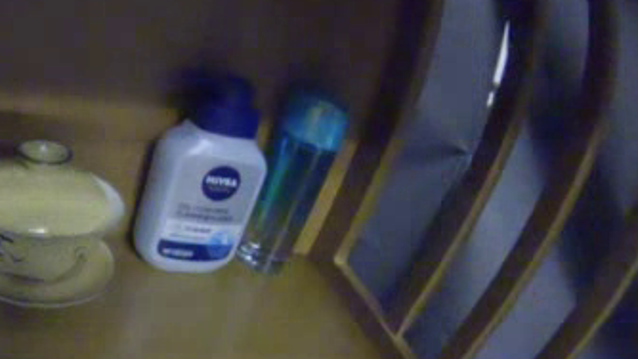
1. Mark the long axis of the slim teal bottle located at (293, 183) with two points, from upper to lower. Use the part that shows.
(323, 95) and (256, 271)
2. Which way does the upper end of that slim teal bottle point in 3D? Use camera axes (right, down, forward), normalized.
x=0.38, y=-0.88, z=-0.28
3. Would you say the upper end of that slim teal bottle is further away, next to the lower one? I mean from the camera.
nope
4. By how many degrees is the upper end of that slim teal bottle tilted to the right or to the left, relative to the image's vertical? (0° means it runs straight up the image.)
21 deg to the right
